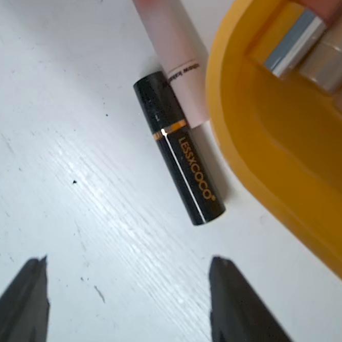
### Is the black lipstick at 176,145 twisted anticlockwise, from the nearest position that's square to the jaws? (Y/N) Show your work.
Ends: upper 149,74; lower 206,223
Axis, lower to upper (right, down, forward): [-0.37, -0.92, -0.11]
Fingers: [-0.11, -0.64, 0.76]
Result: Y

